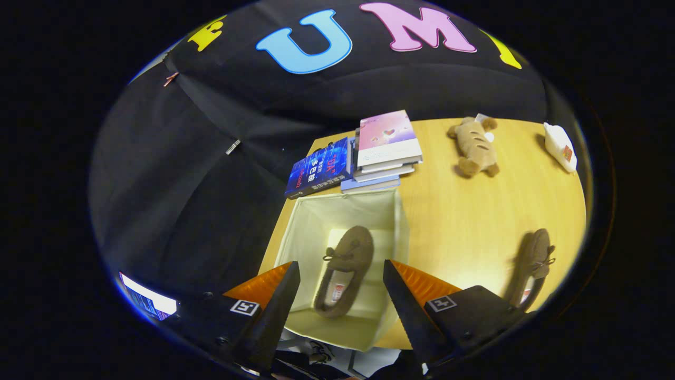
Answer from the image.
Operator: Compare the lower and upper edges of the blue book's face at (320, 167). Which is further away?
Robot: Upper
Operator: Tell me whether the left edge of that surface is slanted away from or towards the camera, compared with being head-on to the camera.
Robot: Away
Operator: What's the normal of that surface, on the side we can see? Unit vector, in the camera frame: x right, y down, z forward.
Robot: (-0.60, -0.49, -0.63)
